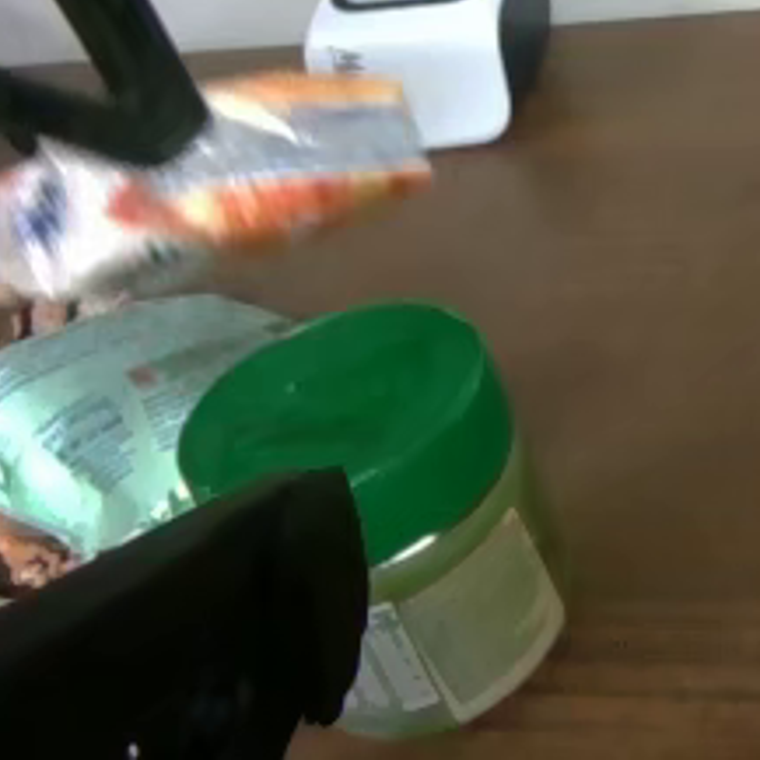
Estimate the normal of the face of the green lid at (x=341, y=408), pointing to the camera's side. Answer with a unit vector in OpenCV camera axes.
[-0.30, -0.75, -0.59]
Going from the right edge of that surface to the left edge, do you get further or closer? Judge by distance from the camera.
further
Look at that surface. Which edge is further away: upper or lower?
upper
